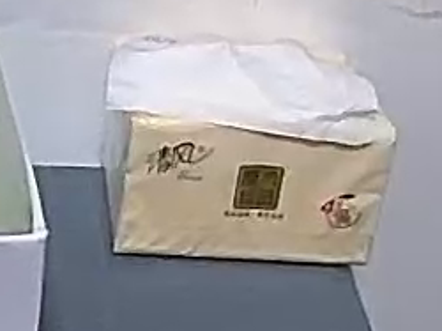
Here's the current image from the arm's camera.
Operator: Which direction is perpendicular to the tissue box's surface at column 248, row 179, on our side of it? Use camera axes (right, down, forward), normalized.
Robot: x=0.15, y=0.52, z=-0.84
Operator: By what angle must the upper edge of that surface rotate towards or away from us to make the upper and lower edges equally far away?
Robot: turn it away from us by 33°
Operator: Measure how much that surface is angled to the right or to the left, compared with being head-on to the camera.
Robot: to the right by 12°
